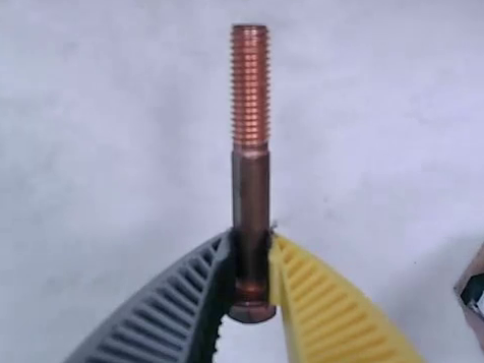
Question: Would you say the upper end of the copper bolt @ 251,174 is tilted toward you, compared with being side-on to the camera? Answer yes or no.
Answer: yes

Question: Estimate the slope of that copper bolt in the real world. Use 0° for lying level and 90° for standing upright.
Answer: 7 degrees

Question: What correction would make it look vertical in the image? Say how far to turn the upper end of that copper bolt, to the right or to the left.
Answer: 0 degrees

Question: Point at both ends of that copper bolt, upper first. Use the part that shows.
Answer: 250,24 and 251,323

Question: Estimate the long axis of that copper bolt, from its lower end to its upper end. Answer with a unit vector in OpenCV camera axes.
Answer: [-0.01, -0.95, -0.30]

